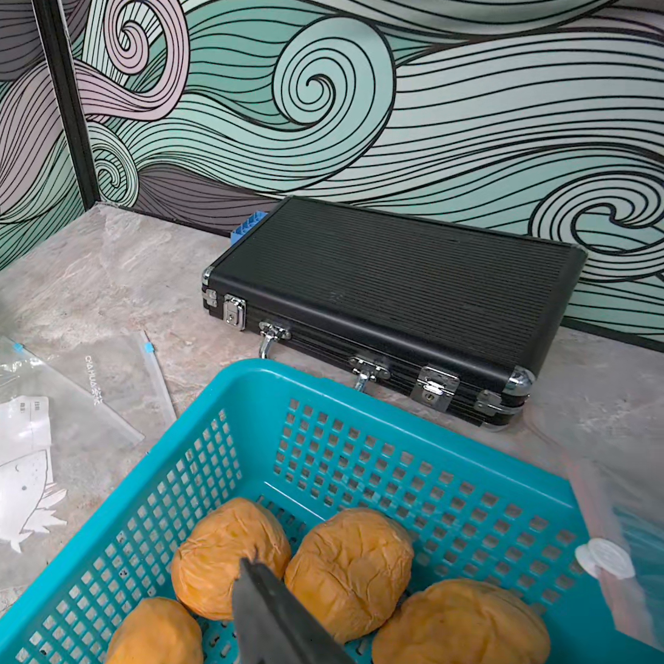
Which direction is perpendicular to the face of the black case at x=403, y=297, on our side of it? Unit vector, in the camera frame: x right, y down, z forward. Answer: x=0.15, y=-0.75, z=-0.65
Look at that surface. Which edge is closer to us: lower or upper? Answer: Lower
